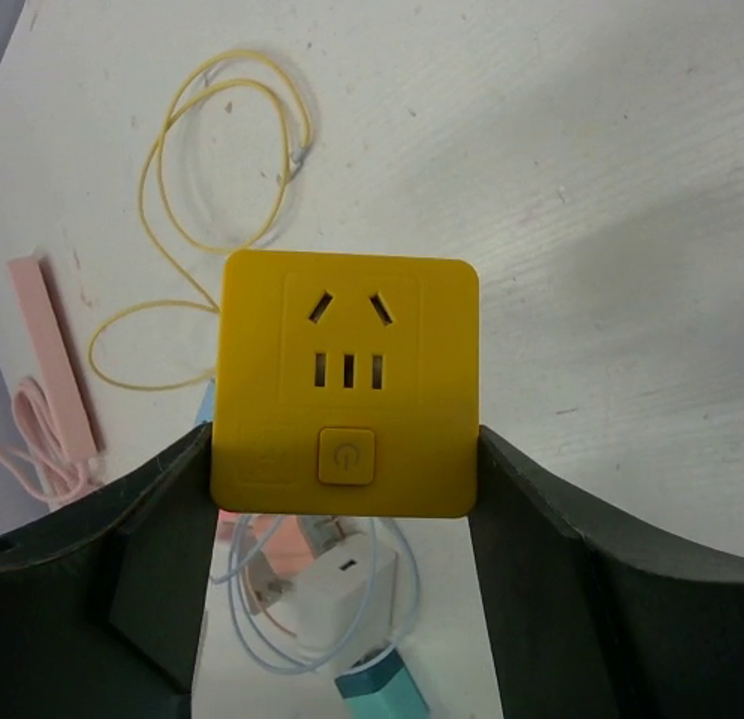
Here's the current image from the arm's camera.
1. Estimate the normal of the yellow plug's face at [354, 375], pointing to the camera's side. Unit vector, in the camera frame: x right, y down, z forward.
(0.12, -0.04, -0.99)
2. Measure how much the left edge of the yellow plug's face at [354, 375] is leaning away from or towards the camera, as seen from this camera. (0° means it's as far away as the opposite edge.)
5 degrees towards
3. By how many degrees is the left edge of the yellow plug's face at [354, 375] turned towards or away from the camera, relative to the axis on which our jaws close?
5 degrees towards
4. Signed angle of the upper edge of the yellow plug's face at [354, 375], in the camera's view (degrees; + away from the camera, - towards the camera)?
1
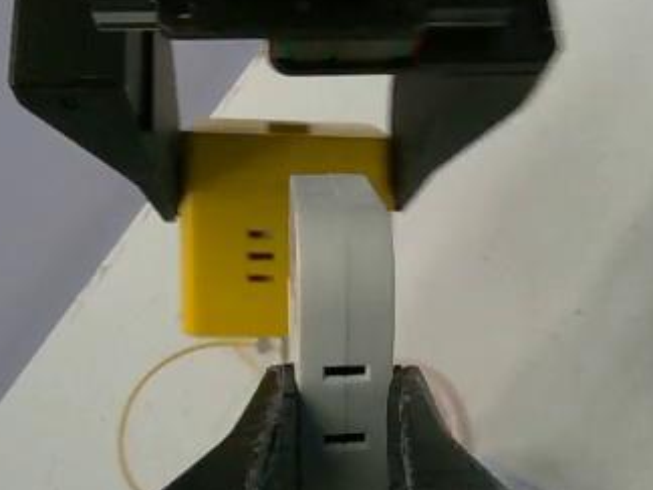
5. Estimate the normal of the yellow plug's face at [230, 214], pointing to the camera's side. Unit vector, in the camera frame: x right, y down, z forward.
(0.09, 0.35, -0.93)
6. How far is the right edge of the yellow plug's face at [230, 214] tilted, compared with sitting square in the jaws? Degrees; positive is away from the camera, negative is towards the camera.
9
